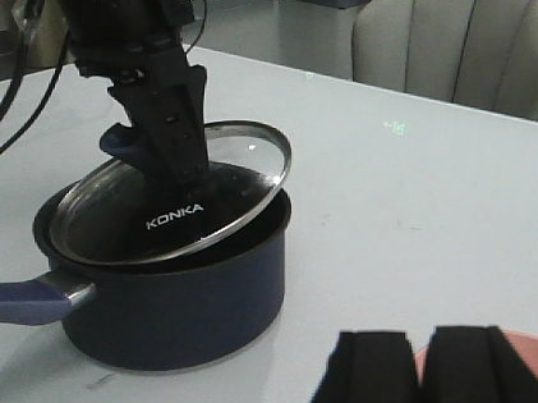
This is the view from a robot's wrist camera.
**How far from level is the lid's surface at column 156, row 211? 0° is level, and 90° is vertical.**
13 degrees.

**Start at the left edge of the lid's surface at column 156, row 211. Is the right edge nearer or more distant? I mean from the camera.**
Nearer.

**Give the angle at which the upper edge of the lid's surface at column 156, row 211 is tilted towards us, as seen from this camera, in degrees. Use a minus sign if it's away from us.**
-54

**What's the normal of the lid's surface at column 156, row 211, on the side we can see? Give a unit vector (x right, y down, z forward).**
(-0.17, -0.79, -0.60)

